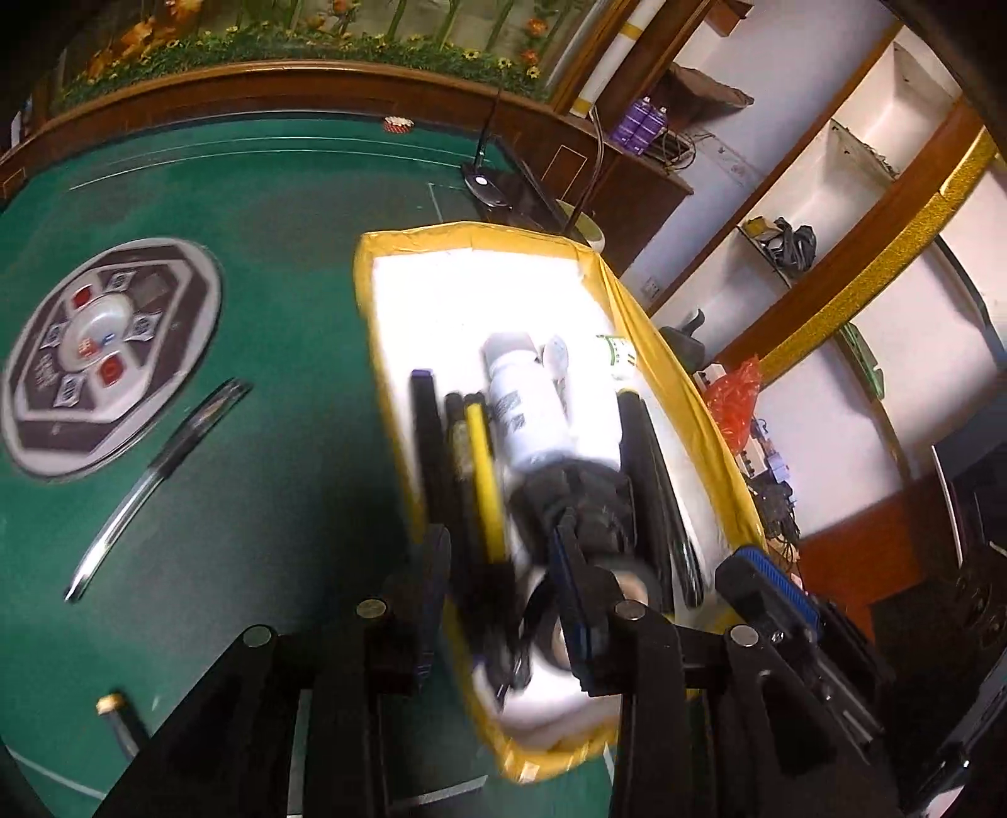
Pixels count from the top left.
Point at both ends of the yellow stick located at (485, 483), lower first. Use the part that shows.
(499, 562) and (473, 403)
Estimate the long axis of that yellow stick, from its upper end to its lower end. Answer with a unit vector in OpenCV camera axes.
x=0.17, y=0.85, z=-0.50
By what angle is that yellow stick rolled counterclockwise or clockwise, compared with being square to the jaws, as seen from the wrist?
counterclockwise by 13 deg
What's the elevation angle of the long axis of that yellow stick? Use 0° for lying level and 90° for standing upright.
1 deg
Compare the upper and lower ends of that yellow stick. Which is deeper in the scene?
the upper end
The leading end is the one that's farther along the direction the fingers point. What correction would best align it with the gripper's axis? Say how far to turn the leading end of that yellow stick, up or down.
turn it down by 47 deg
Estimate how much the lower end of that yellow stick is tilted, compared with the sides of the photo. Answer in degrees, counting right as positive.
9
